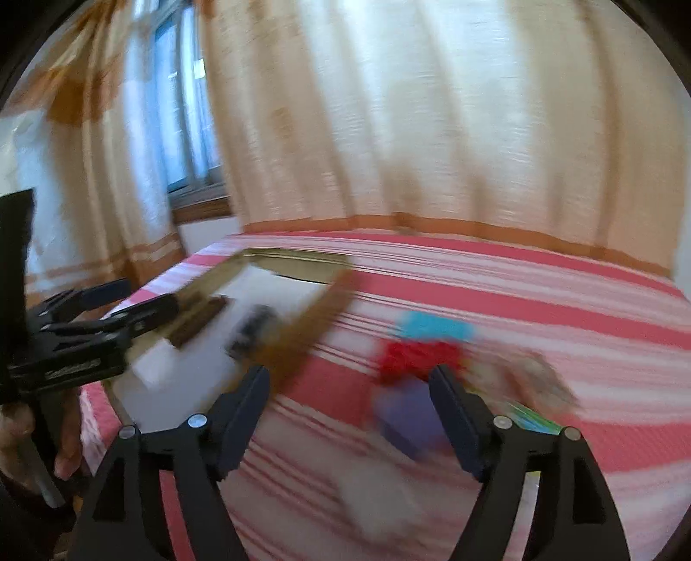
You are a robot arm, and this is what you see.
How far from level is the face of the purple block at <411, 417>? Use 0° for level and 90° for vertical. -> 1 degree
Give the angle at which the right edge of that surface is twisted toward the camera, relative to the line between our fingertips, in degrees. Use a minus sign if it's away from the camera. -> 6
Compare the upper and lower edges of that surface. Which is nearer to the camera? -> lower
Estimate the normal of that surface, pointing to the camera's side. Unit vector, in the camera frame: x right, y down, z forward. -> [-0.11, -0.86, -0.50]
